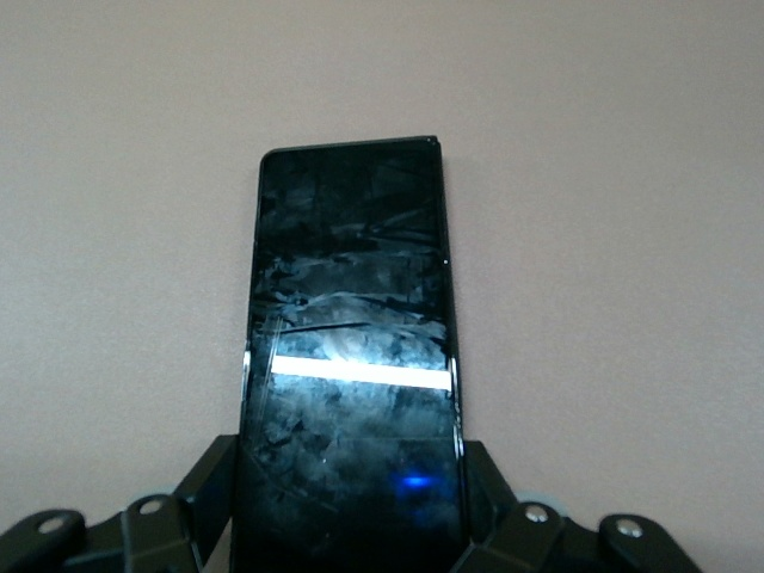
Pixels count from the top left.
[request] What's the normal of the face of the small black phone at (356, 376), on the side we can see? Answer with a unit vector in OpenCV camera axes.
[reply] [-0.10, -0.33, -0.94]
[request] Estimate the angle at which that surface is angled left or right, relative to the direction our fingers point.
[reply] Left by 6°
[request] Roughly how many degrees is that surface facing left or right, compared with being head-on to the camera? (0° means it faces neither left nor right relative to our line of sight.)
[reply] Left by 9°
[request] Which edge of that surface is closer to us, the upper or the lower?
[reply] Lower
